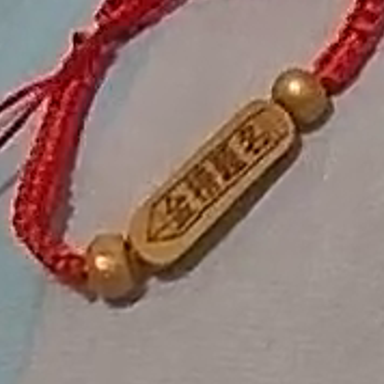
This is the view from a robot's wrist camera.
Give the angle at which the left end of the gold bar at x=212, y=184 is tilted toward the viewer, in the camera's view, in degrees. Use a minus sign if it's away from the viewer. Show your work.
Ends: left x=140, y=258; right x=287, y=112
Axis, right to left (right, down, forward): (-0.70, 0.67, -0.23)
Result: 14

